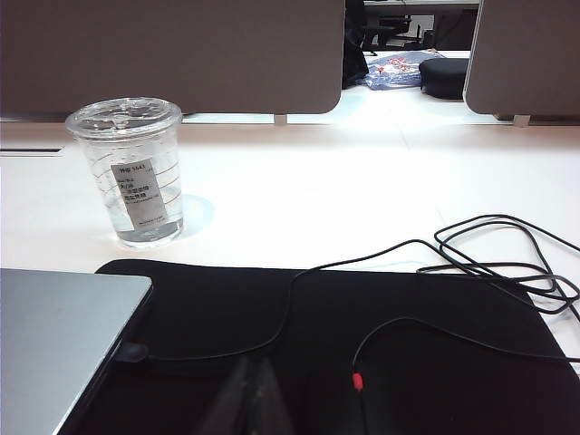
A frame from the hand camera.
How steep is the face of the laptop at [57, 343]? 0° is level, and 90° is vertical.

2°.

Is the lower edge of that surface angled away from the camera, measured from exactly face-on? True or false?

False.

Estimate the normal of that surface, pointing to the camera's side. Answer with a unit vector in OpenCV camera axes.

(-0.04, -0.85, -0.52)

